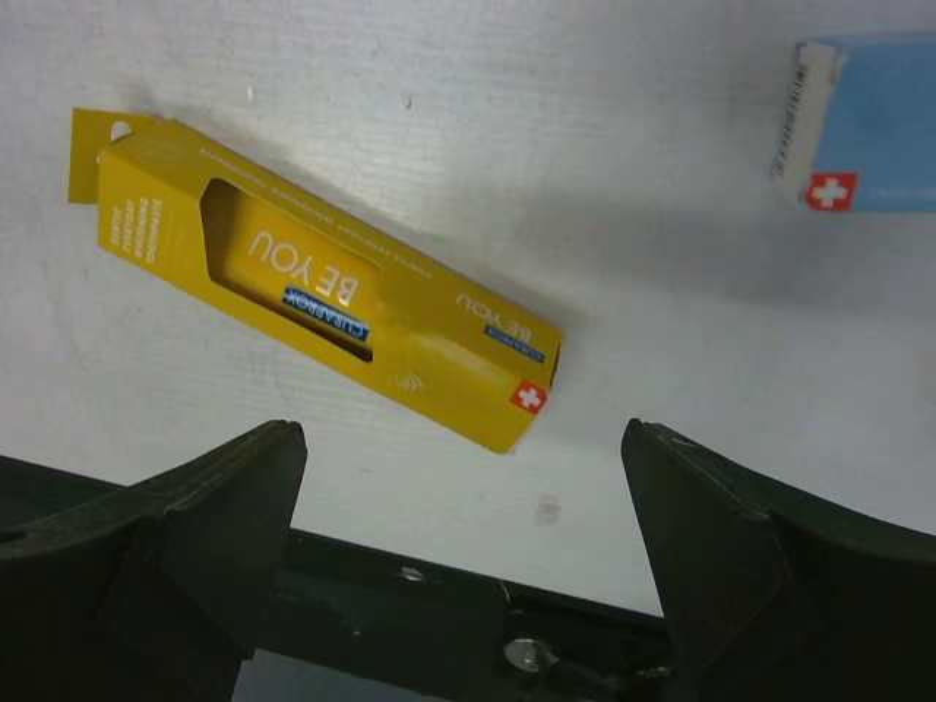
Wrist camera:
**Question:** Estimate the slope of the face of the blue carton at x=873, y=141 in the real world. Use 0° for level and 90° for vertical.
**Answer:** 0 deg.

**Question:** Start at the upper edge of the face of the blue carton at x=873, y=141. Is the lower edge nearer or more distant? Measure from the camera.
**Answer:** More distant.

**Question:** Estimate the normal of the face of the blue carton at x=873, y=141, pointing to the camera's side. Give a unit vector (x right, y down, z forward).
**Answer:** (-0.21, 0.52, -0.83)

